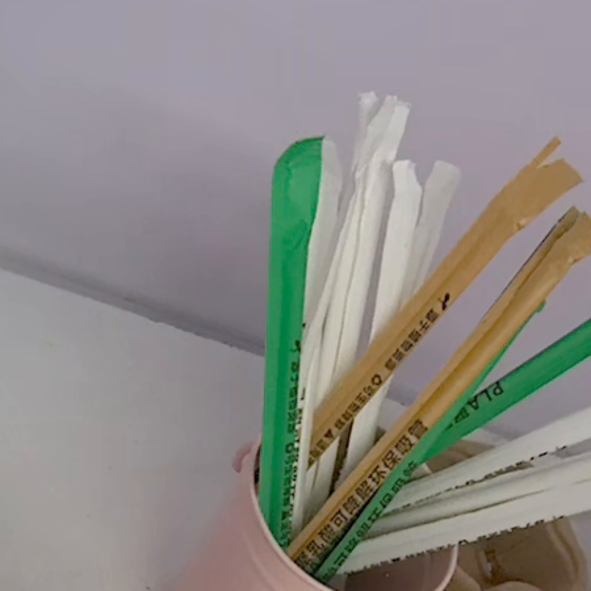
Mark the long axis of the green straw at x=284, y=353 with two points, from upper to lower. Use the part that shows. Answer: x=296, y=137 and x=274, y=545
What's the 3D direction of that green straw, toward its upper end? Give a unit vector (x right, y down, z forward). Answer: x=0.05, y=-0.88, z=-0.46
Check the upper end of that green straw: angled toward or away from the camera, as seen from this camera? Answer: toward the camera
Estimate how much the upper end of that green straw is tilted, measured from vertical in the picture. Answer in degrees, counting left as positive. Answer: -3
